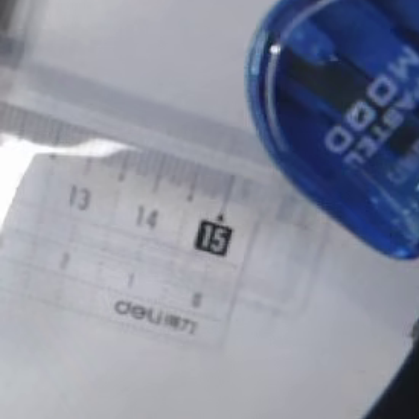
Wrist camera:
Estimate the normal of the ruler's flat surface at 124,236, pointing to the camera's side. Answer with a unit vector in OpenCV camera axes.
(-0.36, 0.27, -0.89)
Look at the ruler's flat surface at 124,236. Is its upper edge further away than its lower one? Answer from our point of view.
No.
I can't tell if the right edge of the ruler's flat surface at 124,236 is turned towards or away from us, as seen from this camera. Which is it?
Towards.
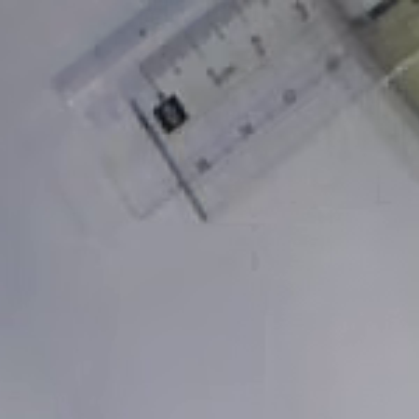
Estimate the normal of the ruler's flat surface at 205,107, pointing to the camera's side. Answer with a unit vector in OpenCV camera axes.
(0.50, -0.12, -0.86)
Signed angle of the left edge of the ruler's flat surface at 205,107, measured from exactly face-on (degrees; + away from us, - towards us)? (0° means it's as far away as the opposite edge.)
-30
